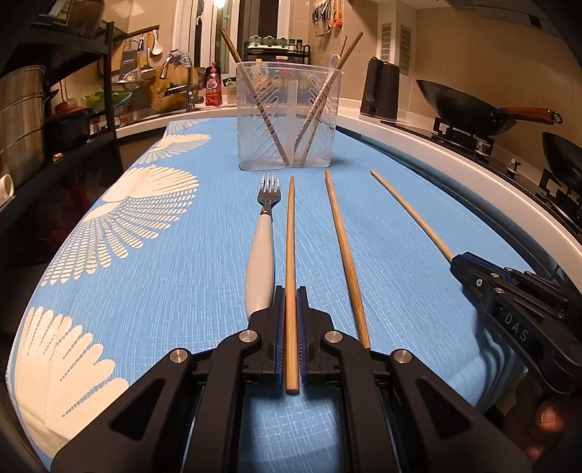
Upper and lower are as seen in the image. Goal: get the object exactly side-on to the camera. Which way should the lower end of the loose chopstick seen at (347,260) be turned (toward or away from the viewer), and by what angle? Turn it away from the viewer by 58°.
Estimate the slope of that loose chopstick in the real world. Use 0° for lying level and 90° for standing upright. 1°.
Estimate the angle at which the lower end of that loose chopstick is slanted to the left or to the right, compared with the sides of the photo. Right by 13°.
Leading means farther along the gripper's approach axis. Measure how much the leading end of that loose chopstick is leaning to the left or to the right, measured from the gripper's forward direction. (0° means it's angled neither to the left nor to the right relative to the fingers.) Right by 3°.
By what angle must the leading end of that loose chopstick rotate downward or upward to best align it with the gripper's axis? Turn it down by 21°.
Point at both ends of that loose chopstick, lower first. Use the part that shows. (365,350) and (324,171)
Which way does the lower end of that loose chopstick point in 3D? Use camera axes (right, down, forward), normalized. (-0.04, 0.59, -0.81)
